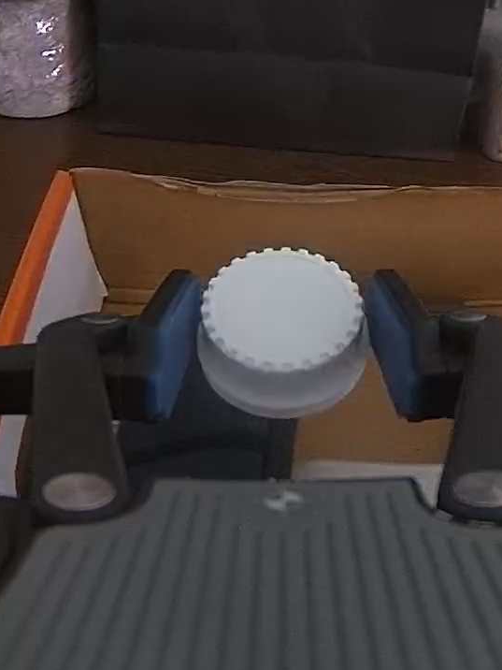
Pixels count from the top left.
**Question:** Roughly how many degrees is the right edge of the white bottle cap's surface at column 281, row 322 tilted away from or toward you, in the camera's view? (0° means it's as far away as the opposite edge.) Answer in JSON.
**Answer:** {"direction": "toward", "degrees": 1}

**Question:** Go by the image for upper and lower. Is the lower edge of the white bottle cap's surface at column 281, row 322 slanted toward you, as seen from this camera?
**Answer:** Yes

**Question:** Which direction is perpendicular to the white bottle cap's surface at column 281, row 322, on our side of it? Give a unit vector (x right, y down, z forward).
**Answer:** (-0.04, -0.58, -0.81)

